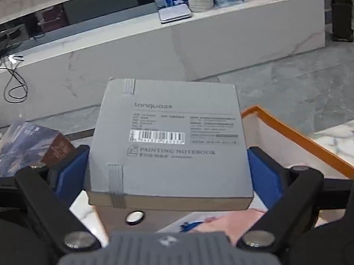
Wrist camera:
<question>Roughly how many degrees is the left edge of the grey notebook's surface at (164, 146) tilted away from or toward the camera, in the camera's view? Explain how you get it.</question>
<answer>Normal (right, down, forward): (0.04, -0.57, -0.82)
Result: 1° toward.</answer>
